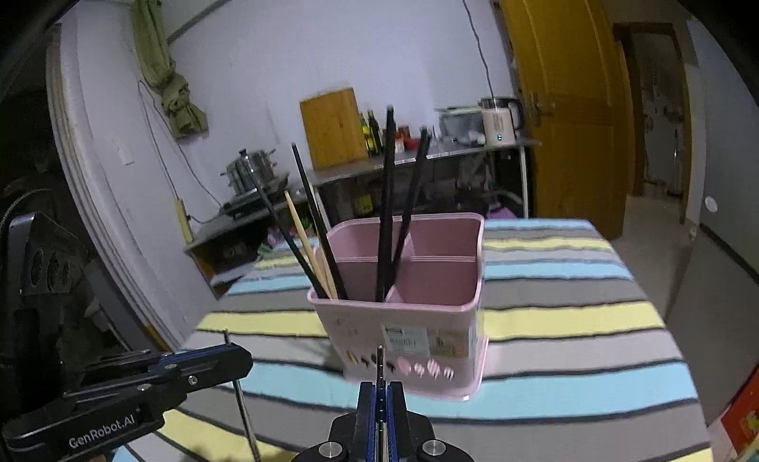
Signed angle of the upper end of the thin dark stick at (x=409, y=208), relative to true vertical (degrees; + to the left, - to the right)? -26
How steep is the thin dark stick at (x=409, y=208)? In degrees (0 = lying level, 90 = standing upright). 63 degrees
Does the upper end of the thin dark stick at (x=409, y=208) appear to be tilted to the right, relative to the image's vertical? yes
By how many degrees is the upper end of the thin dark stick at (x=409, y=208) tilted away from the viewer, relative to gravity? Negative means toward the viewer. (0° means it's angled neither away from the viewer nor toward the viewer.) 8
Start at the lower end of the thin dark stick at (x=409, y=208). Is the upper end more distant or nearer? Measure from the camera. nearer
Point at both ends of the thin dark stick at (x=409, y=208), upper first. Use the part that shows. (x=428, y=129) and (x=389, y=289)
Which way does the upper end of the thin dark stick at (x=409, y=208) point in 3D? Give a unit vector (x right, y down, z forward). x=0.19, y=-0.94, z=-0.28
